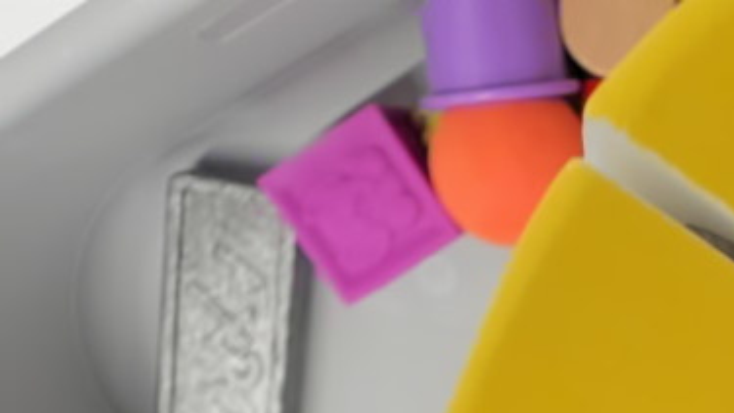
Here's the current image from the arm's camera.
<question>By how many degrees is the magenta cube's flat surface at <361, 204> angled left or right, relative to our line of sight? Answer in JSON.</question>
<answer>{"direction": "left", "degrees": 15}</answer>
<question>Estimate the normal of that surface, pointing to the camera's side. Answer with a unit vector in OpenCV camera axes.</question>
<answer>[-0.25, 0.01, -0.97]</answer>
